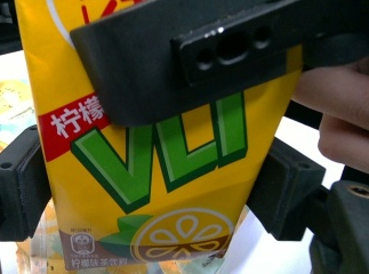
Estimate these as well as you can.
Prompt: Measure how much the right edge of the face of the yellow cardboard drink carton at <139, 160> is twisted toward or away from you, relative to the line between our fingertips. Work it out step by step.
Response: Normal (right, down, forward): [0.31, 0.53, -0.79]
Line between the fingertips: [0.97, 0.00, 0.23]
Result: 7 degrees away from me

